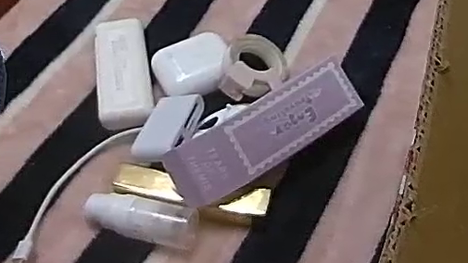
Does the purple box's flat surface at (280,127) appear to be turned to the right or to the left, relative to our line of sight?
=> to the right
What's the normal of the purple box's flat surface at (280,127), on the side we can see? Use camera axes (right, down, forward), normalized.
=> (0.33, -0.03, -0.94)
